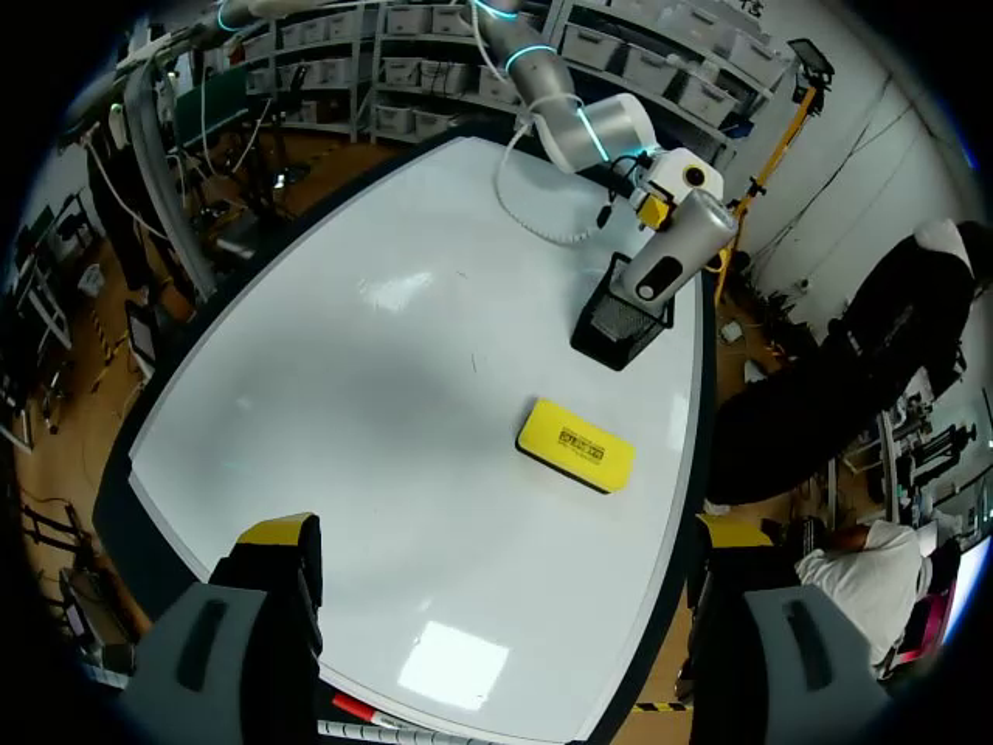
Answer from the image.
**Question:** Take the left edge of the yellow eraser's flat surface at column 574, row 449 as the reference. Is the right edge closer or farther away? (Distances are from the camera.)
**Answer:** Farther away

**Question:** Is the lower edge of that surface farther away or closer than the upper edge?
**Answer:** Closer

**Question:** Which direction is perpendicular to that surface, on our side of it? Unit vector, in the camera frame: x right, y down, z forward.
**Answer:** (0.14, -0.43, -0.89)

